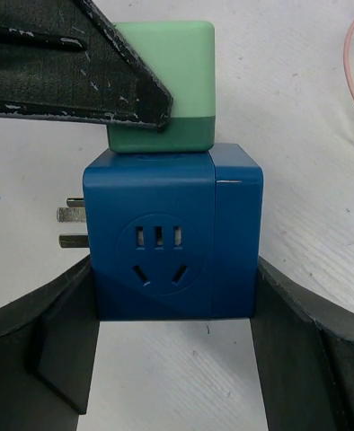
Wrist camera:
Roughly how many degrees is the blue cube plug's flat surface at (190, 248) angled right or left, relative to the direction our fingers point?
left by 1 deg
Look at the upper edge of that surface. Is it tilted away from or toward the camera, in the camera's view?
toward the camera
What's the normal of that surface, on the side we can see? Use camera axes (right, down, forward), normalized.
x=-0.02, y=0.33, z=-0.94
